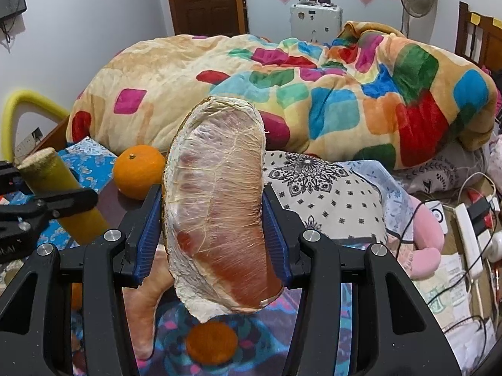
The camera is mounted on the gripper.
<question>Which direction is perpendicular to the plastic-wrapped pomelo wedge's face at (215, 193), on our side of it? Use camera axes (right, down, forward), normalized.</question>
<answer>[0.20, -0.16, -0.97]</answer>
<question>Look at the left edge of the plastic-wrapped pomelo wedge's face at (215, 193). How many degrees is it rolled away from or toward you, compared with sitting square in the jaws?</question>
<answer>toward me by 2 degrees</answer>
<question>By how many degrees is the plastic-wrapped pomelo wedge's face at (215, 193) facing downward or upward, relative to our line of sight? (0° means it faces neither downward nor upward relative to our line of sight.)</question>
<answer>upward by 8 degrees</answer>
